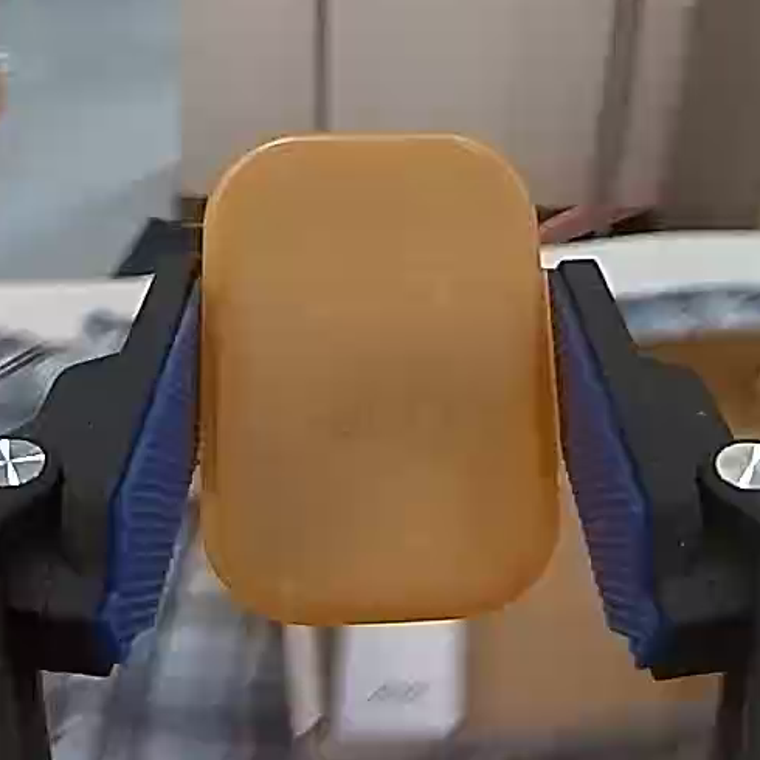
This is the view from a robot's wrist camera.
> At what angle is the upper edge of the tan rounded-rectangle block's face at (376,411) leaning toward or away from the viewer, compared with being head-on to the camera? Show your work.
Normal (right, down, forward): (0.03, -0.05, -1.00)
Result: away from the viewer by 1 degree
